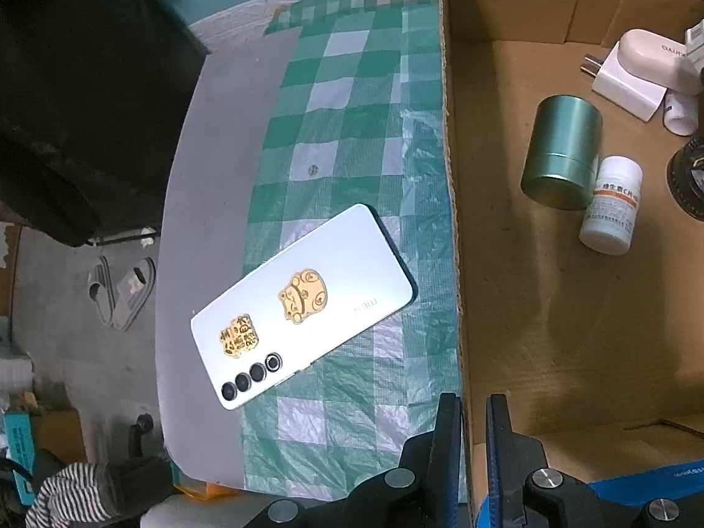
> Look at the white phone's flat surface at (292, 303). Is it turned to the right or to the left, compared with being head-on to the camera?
left
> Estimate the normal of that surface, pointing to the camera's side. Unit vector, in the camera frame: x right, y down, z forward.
(-0.28, -0.21, -0.94)
